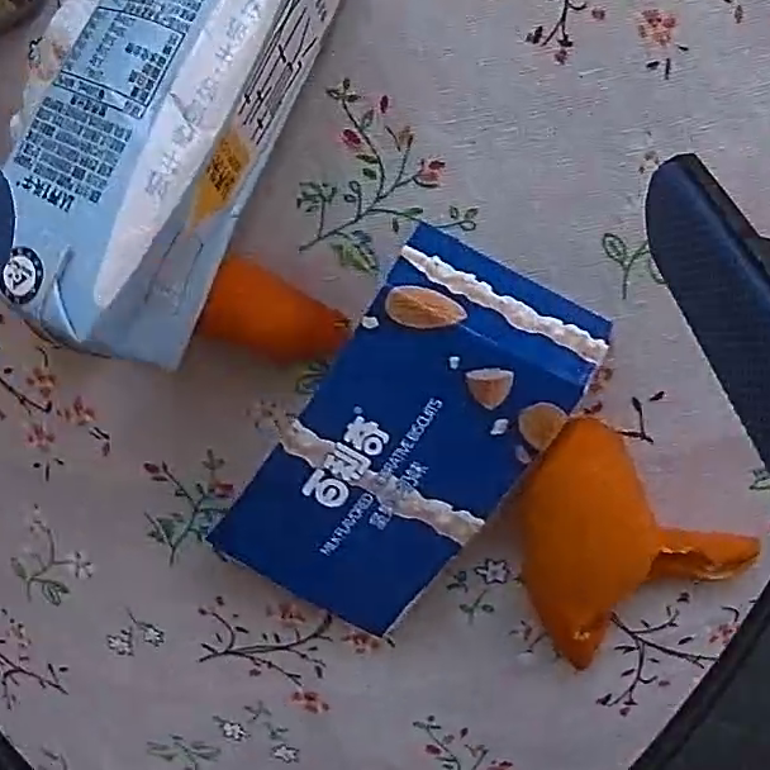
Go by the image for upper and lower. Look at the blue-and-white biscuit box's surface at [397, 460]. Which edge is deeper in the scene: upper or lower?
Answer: the lower edge
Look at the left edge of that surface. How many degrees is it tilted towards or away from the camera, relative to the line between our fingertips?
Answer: away from the camera by 13 degrees
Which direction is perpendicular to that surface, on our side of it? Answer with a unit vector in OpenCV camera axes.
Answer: [-0.15, 0.29, -0.95]
